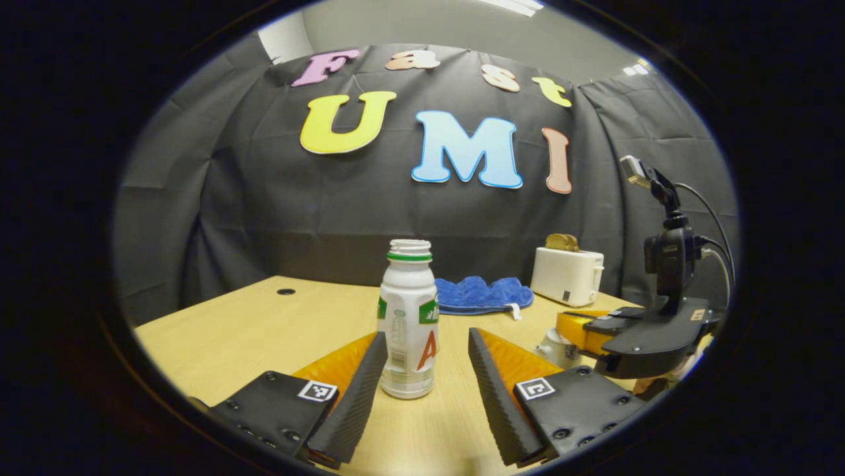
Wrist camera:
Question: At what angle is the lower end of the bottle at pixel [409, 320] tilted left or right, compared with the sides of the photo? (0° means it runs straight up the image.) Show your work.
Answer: Ends: lower [410, 398]; upper [411, 240]
Result: 0°

